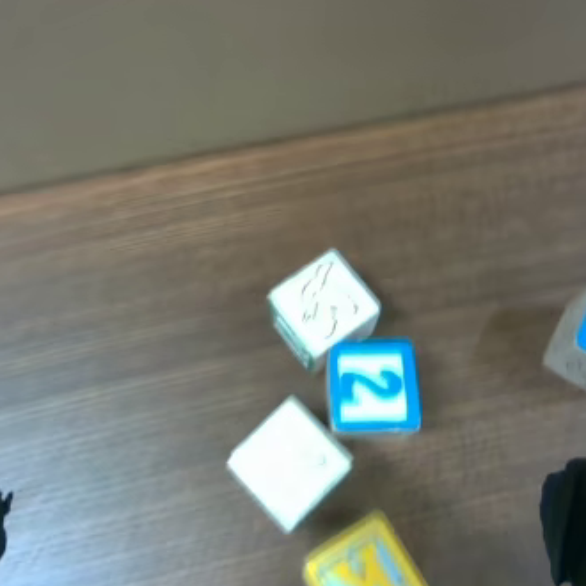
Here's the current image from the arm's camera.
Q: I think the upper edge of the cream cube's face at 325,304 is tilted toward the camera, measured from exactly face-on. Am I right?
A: No
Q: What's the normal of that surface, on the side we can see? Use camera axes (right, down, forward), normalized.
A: [-0.04, -0.34, -0.94]
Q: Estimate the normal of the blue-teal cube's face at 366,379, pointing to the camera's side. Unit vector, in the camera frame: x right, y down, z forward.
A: [-0.09, -0.32, -0.94]
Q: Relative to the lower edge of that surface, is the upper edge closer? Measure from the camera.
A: No
